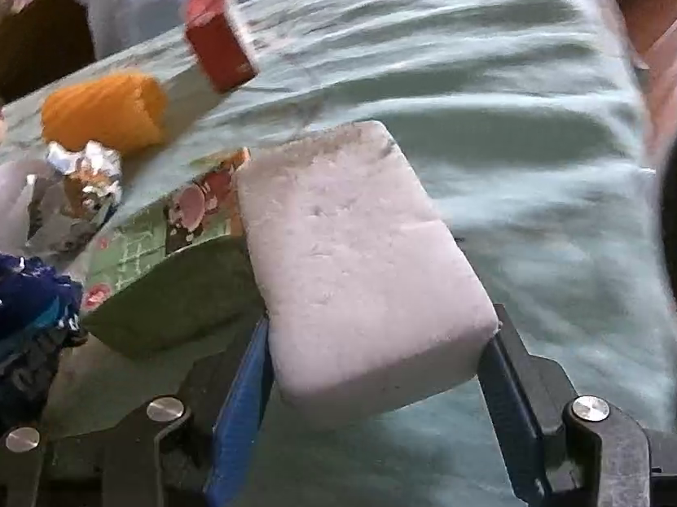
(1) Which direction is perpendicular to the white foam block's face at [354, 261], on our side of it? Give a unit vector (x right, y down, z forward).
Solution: x=-0.22, y=-0.60, z=-0.77
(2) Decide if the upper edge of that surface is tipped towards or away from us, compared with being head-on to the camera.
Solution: Away.
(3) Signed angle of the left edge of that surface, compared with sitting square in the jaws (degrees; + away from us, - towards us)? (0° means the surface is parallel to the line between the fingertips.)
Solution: 10
